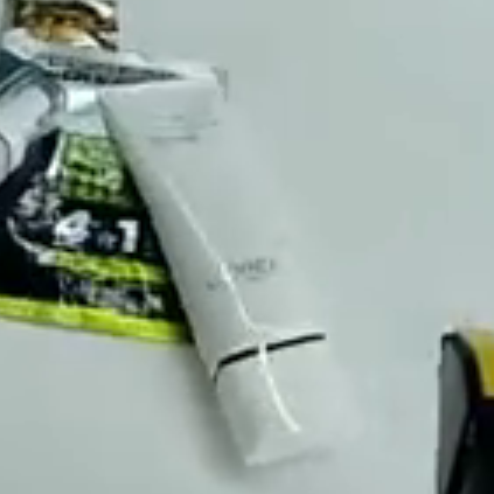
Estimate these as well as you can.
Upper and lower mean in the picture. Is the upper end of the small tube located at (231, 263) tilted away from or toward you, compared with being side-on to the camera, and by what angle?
Away from me by 37 degrees.

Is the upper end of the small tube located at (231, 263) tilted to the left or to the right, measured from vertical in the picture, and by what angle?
To the left by 22 degrees.

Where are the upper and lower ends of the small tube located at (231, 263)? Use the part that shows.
(151, 71) and (306, 454)

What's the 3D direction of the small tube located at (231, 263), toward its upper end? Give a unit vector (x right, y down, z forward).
[-0.33, -0.75, 0.57]

